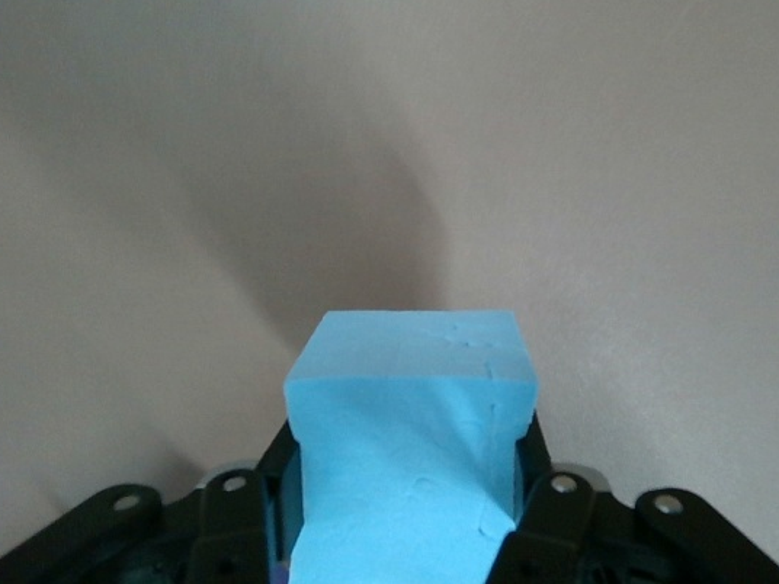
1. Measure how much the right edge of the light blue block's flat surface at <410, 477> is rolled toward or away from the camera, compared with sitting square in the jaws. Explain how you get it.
Normal (right, down, forward): (-0.06, 0.27, -0.96)
Line between the fingertips: (0.99, -0.01, -0.11)
Result: Away by 2 degrees.
